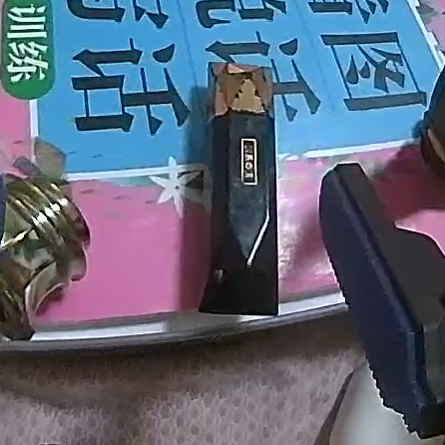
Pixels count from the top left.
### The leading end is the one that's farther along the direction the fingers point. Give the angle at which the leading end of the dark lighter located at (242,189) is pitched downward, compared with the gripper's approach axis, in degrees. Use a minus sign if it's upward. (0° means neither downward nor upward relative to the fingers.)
-36

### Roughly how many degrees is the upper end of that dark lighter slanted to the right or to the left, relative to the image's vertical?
0 degrees

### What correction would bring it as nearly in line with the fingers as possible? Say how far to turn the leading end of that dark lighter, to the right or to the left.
turn it 4 degrees left

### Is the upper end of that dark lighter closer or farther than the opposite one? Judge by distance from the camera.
farther

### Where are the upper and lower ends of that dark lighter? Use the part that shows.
(241,63) and (240,315)

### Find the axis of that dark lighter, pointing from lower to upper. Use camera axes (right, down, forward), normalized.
x=0.02, y=-0.94, z=0.34

